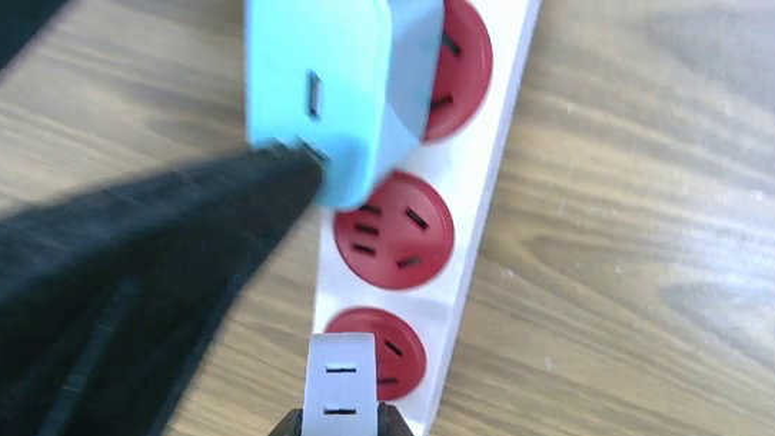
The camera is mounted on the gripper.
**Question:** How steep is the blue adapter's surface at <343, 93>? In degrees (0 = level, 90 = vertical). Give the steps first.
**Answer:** Normal (right, down, forward): [-0.34, 0.35, -0.88]
Up: [-0.31, 0.32, -0.89]
Result: 2°.

